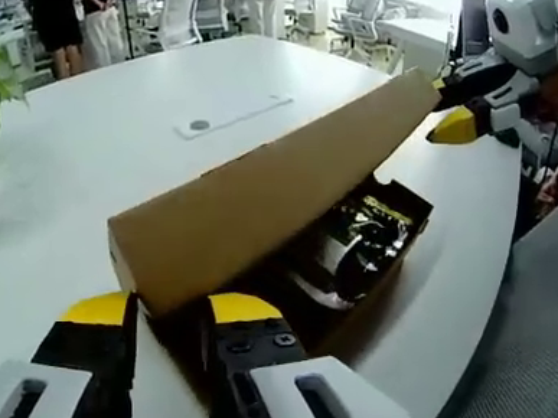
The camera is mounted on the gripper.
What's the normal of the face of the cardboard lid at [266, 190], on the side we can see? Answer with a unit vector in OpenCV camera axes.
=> x=0.40, y=-0.45, z=-0.80
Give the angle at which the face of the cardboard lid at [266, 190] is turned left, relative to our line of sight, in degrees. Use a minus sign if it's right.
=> -25
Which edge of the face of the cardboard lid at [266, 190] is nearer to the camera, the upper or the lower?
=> lower
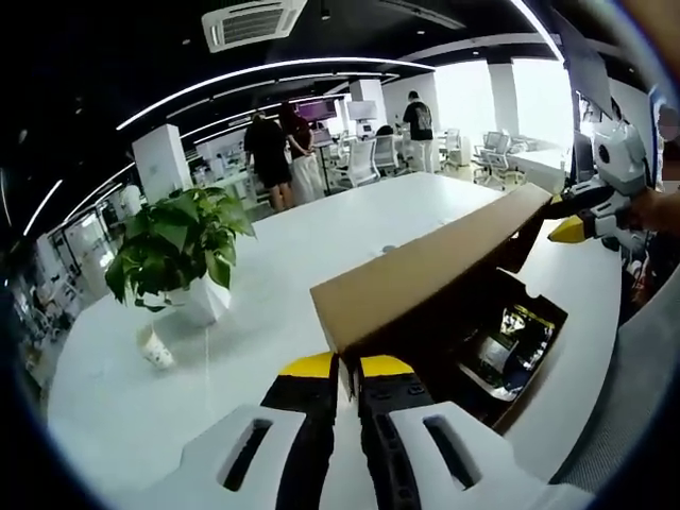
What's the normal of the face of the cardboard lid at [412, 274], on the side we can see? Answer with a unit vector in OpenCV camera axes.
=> x=-0.08, y=-0.76, z=-0.65
